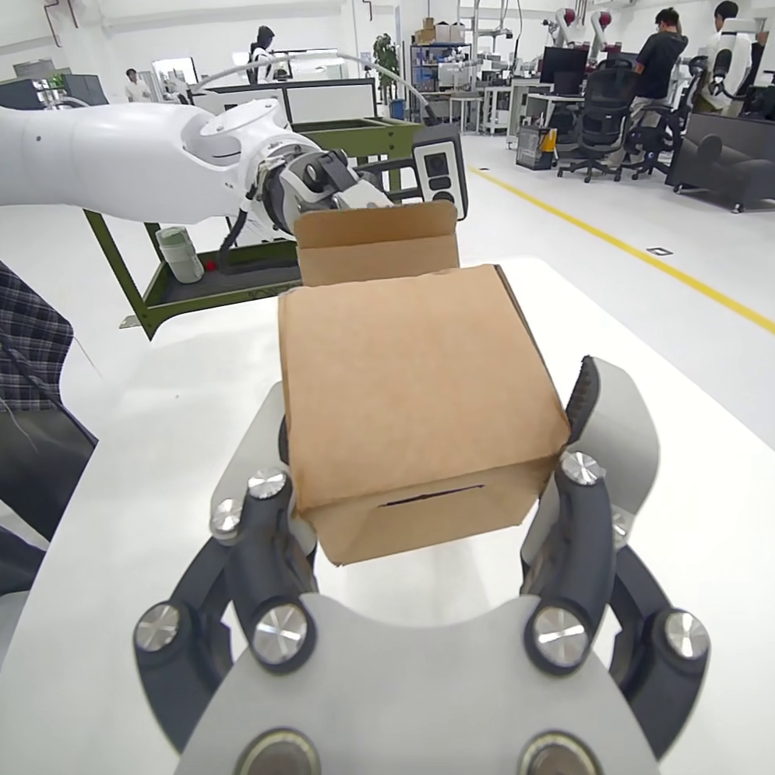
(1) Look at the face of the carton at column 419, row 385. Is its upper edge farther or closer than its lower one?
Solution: Farther
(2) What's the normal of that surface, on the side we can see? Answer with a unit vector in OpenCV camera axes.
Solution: x=-0.08, y=-0.50, z=-0.86
